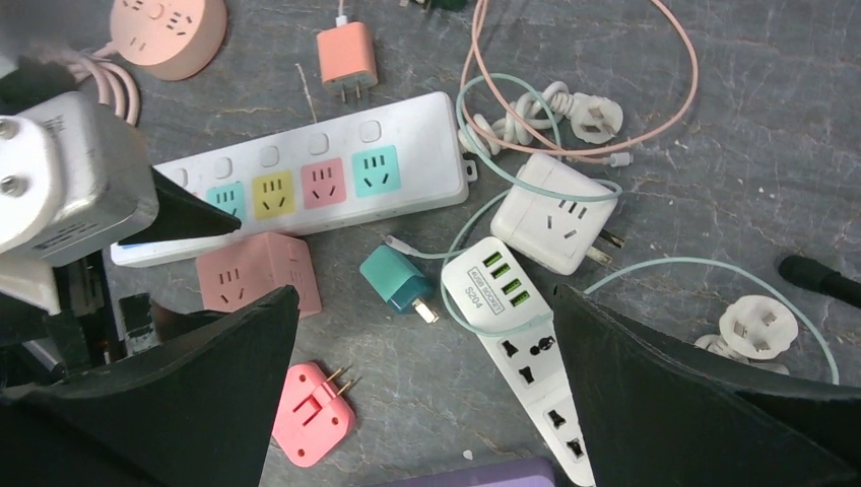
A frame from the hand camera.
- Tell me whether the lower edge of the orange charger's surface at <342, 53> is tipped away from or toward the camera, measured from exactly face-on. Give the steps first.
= Normal (right, down, forward): x=-0.22, y=-0.11, z=-0.97
Result: Toward.
